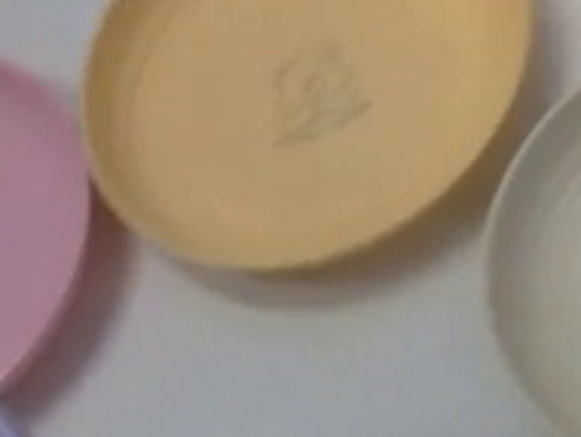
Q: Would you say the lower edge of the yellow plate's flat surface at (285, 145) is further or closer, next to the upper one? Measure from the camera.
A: Closer.
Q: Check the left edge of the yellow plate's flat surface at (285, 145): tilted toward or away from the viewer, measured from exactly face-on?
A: Away.
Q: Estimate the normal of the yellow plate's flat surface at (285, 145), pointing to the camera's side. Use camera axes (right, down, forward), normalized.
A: (-0.29, -0.55, -0.79)
